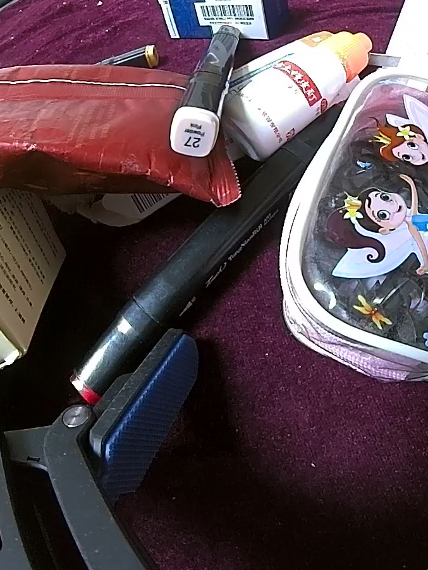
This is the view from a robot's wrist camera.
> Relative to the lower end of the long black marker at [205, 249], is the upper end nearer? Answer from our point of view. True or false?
False.
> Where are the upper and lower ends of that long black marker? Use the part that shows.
[344, 111] and [81, 397]
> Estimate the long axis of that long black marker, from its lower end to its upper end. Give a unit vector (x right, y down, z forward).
[0.67, -0.74, 0.08]
